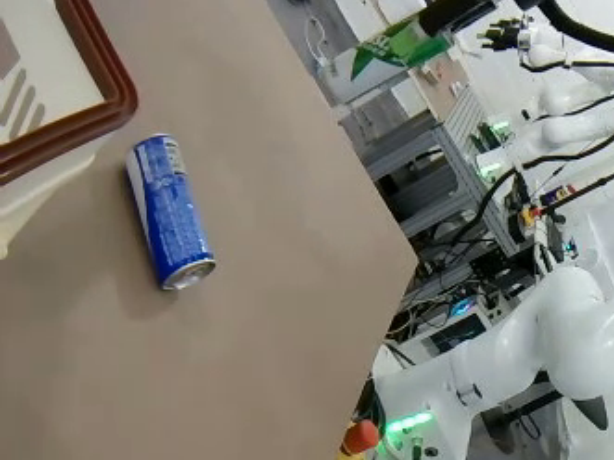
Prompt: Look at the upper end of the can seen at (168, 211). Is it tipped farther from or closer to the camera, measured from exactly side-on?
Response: Farther from the camera.

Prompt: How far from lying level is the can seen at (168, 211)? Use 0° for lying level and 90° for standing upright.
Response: 1°.

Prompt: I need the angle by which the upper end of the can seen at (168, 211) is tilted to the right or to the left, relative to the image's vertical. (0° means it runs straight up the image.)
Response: To the left by 17°.

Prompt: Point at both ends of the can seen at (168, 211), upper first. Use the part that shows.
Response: (147, 138) and (192, 284)

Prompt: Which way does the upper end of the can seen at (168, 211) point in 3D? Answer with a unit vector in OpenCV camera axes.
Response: x=-0.36, y=-0.89, z=0.28

